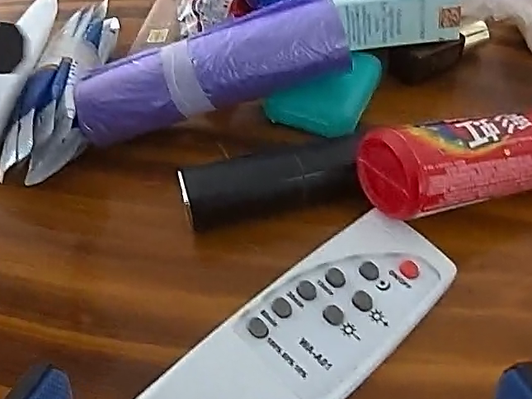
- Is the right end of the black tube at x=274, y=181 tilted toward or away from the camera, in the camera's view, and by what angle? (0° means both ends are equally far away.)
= 13 degrees away from the camera
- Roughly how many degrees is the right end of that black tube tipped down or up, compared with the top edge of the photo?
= 13 degrees up
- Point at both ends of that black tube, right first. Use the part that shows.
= x=367, y=161 and x=182, y=202
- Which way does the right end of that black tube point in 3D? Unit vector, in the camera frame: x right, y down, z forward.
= (0.96, -0.22, 0.19)
